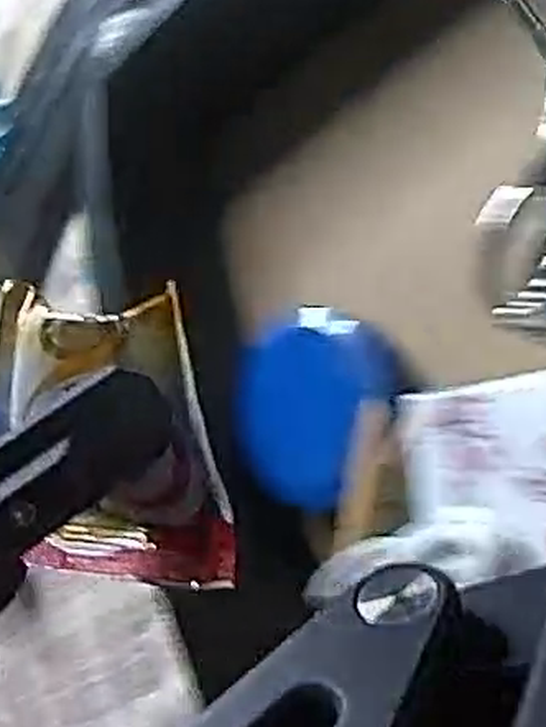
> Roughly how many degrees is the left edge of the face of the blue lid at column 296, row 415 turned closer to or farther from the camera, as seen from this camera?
44 degrees farther from the camera
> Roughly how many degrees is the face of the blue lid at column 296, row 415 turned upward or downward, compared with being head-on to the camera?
4 degrees upward
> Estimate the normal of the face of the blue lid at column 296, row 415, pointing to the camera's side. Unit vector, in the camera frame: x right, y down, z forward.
(-0.71, -0.10, -0.70)
